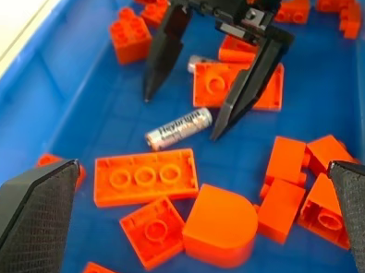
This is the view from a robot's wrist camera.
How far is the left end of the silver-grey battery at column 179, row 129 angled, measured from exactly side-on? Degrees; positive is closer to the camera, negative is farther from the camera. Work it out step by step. Ends: left column 148, row 145; right column 210, row 113
Axis, right to left (right, down, forward): [-0.84, 0.44, -0.30]
Result: 18
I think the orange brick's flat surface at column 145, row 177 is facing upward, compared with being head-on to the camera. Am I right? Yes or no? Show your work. Normal (right, down, forward): [-0.07, -0.56, -0.83]
Result: Yes.
